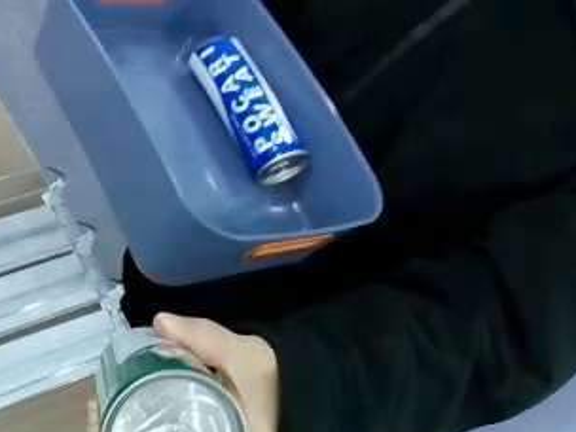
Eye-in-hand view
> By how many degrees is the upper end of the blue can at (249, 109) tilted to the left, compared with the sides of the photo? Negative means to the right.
32
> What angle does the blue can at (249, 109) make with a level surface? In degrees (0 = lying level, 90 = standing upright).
2°
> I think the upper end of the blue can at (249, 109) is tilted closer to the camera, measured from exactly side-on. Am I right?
No
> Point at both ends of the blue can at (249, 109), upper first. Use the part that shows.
(204, 41) and (290, 178)
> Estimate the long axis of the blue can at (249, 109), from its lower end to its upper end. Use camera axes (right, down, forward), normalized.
x=-0.44, y=-0.85, z=0.28
